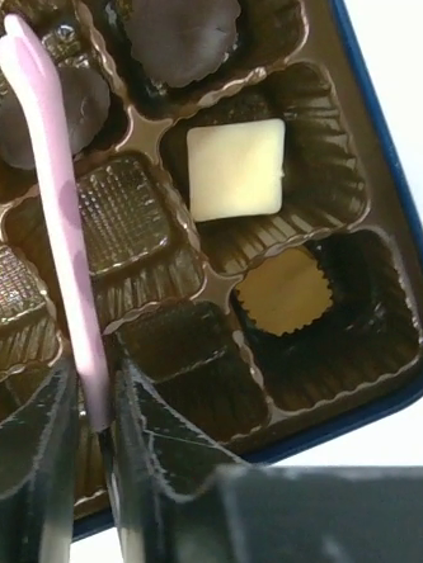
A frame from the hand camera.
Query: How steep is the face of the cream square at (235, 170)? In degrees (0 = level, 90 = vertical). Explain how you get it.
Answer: Normal (right, down, forward): (0.21, 0.30, -0.93)
Up: (0.17, 0.28, -0.94)
Result: 3 degrees
